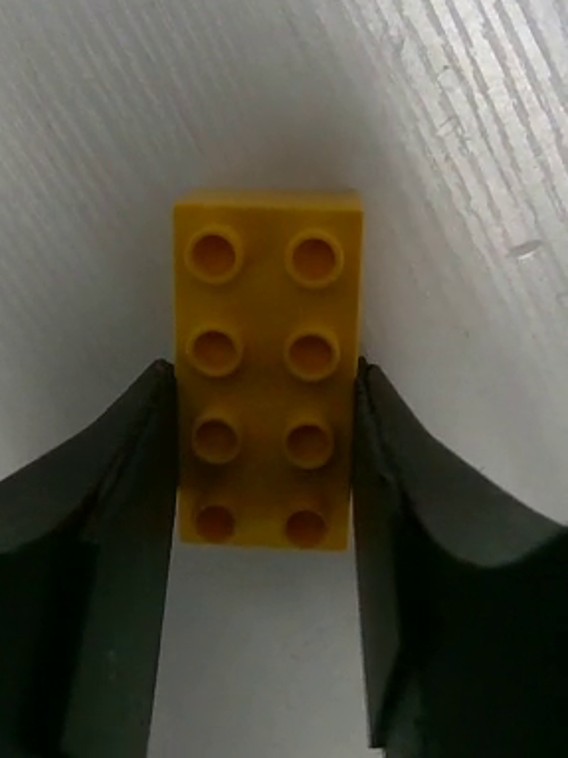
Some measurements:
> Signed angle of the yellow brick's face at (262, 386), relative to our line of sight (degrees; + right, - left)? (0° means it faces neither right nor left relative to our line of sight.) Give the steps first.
Normal (right, down, forward): [-0.07, 0.38, -0.92]
Result: -6
